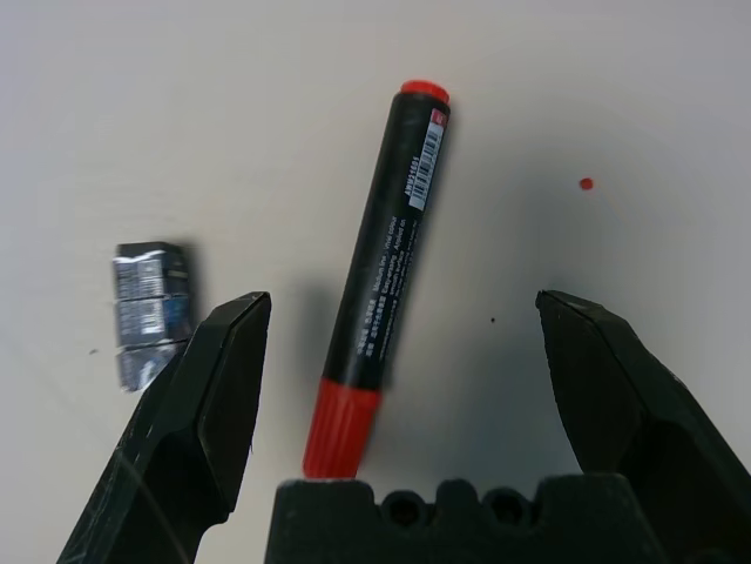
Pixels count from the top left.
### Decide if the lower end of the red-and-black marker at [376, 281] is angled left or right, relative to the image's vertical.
Left

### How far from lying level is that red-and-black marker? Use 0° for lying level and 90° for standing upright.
0°

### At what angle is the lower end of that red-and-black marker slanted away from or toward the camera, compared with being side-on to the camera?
Toward by 4°

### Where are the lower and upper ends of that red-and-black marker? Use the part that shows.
[323, 480] and [429, 82]

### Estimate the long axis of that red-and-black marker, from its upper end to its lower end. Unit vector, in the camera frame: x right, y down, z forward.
(-0.25, 0.97, -0.05)

